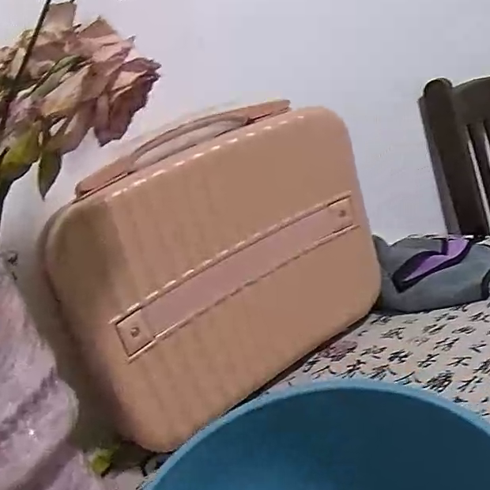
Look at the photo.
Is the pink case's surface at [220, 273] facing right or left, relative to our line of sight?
Right

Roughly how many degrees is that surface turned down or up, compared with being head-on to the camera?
2° down

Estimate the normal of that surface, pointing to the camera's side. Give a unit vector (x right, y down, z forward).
(0.49, 0.01, -0.87)

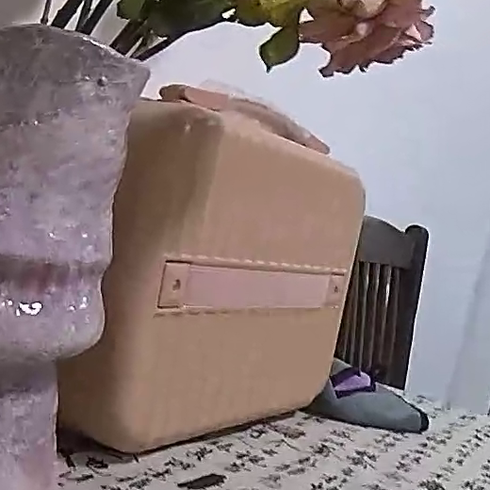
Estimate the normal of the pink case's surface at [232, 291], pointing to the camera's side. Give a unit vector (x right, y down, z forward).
(0.81, 0.18, -0.55)

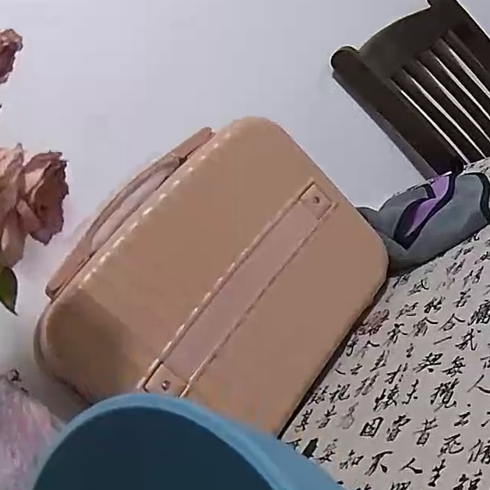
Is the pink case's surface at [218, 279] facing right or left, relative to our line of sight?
Right

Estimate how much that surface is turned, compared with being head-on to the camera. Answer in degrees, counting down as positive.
-13

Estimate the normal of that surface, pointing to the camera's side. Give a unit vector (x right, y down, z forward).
(0.45, -0.25, -0.86)

